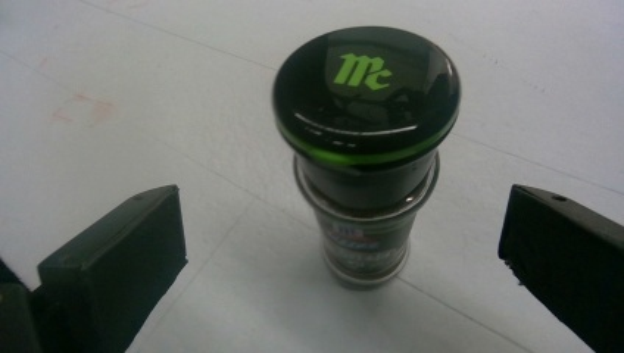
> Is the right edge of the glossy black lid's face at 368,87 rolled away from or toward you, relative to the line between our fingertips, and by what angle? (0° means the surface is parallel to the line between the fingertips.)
6 degrees toward.
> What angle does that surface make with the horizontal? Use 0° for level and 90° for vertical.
3 degrees.
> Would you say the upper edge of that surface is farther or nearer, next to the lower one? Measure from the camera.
Farther.
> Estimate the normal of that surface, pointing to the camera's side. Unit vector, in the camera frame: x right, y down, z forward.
(-0.10, -0.53, -0.84)
